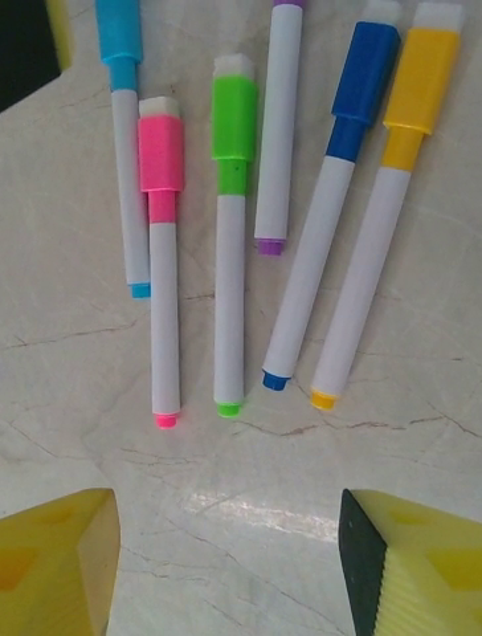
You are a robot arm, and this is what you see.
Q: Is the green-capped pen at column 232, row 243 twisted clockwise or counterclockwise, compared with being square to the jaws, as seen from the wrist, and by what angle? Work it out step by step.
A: Ends: upper column 237, row 54; lower column 226, row 416
Axis, lower to upper (right, down, forward): (0.03, -0.98, -0.22)
Fingers: (-0.03, -0.44, 0.90)
Result: 2 degrees clockwise
